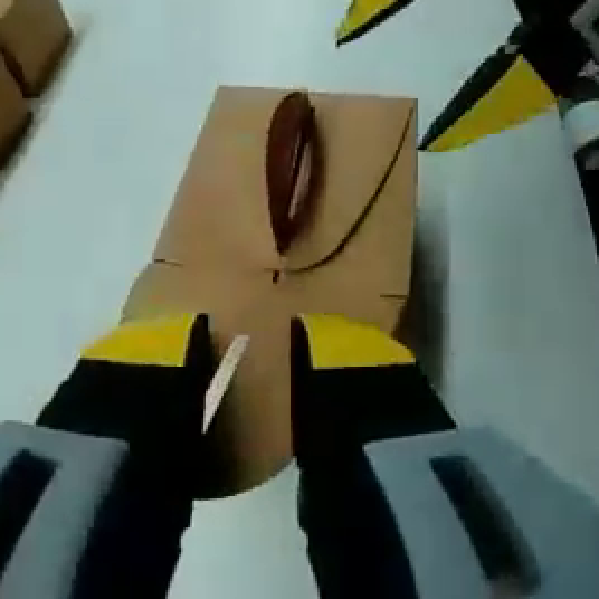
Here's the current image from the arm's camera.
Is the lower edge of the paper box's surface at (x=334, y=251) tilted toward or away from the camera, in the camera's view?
Toward the camera.
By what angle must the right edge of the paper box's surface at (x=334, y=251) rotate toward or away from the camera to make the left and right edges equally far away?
Turn it 2 degrees away from the camera.
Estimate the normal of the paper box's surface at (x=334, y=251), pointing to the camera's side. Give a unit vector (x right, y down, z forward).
[-0.08, -0.36, -0.93]
